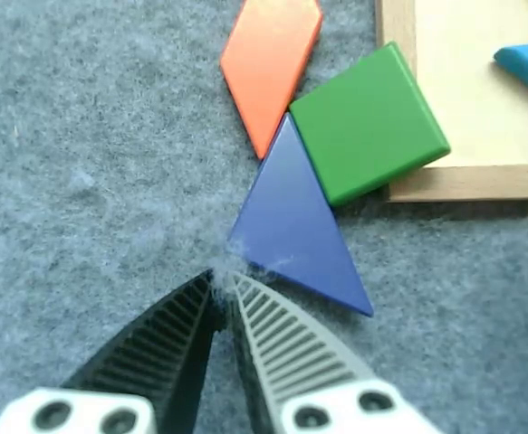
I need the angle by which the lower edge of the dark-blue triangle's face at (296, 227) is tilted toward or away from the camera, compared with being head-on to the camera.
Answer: 4 degrees toward
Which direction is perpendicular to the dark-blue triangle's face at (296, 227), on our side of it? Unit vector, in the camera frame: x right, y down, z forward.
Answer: x=0.03, y=-0.10, z=-0.99
